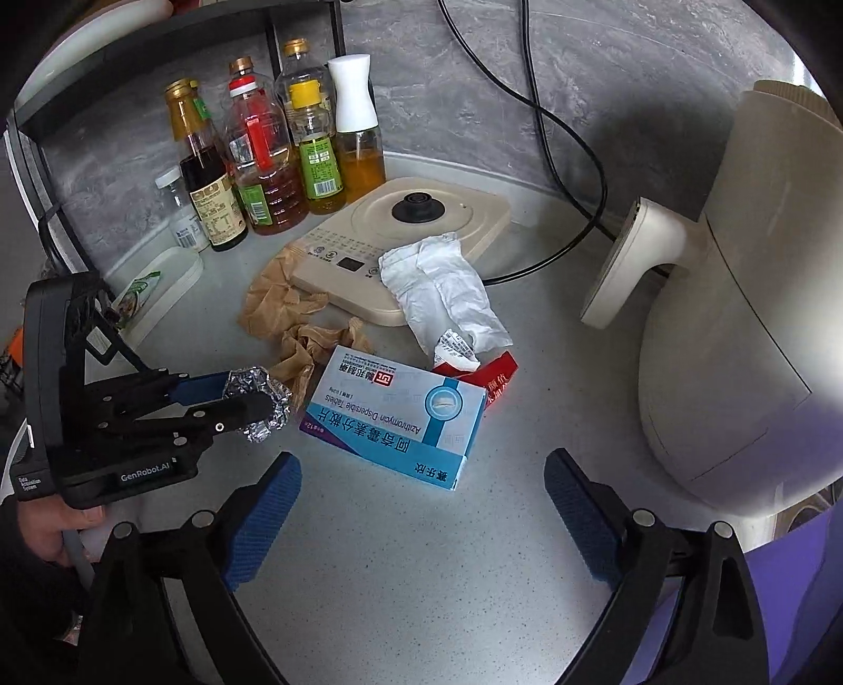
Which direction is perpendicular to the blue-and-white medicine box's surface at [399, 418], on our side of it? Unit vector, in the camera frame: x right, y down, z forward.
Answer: x=-0.11, y=-0.46, z=-0.88
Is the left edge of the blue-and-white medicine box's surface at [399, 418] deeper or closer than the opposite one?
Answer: deeper
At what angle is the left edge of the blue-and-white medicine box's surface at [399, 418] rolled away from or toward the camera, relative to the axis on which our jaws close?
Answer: away by 7°
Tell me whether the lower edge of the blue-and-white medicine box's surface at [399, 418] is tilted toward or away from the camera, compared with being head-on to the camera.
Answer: toward
